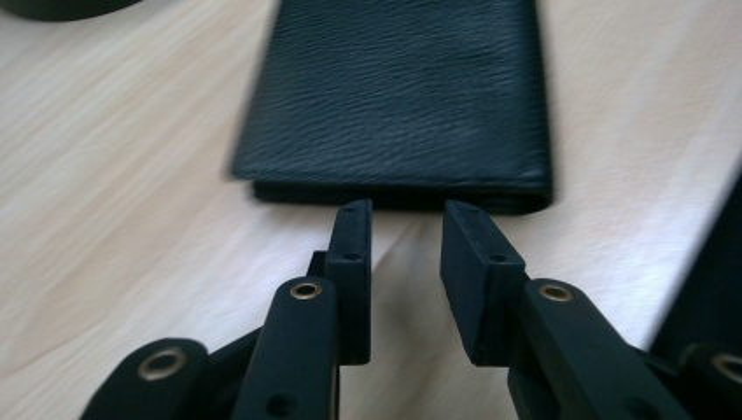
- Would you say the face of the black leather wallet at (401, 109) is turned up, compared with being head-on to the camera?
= yes
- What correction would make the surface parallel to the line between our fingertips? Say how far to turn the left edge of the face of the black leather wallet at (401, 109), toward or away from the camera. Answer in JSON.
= {"turn": "toward", "degrees": 6}
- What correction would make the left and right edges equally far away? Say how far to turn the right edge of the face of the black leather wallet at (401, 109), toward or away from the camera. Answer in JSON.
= {"turn": "away", "degrees": 3}
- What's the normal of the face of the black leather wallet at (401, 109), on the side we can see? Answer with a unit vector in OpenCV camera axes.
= [-0.10, -0.42, -0.90]
